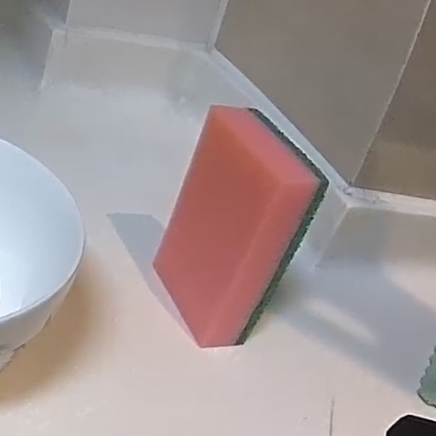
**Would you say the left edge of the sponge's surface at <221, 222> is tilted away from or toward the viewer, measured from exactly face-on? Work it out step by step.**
Normal (right, down, forward): [-0.77, 0.01, -0.64]
Result: Away from the viewer

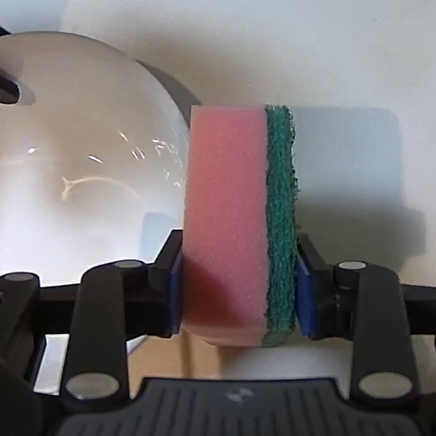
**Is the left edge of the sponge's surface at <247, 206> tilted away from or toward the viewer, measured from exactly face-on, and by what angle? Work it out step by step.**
Normal (right, down, forward): [-0.07, -0.34, -0.94]
Result: Away from the viewer by 1 degree

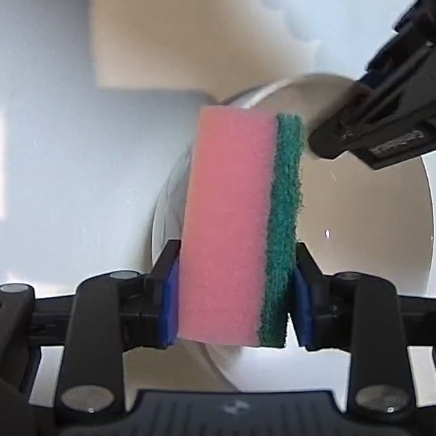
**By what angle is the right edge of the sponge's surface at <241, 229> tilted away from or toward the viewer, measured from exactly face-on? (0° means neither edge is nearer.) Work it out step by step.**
Normal (right, down, forward): [-0.08, -0.18, -0.98]
Result: Toward the viewer by 2 degrees

